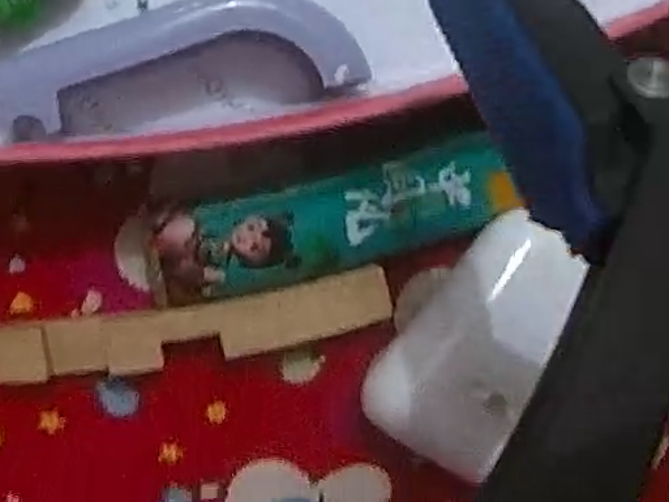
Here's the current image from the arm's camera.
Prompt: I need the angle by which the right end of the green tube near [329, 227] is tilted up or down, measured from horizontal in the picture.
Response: Up by 16°.

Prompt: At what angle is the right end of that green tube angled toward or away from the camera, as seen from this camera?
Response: Away from the camera by 10°.

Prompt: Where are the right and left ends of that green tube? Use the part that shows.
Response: [509, 166] and [144, 269]

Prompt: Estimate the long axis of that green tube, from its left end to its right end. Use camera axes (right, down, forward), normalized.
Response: [0.95, -0.27, 0.16]

